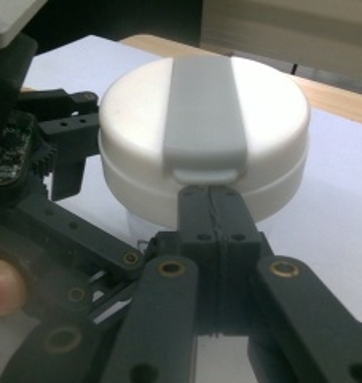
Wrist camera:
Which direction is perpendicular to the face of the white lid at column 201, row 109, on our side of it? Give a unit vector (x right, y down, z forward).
(-0.01, -0.72, -0.70)

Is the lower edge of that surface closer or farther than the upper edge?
closer

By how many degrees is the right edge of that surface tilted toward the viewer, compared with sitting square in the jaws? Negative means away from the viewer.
2

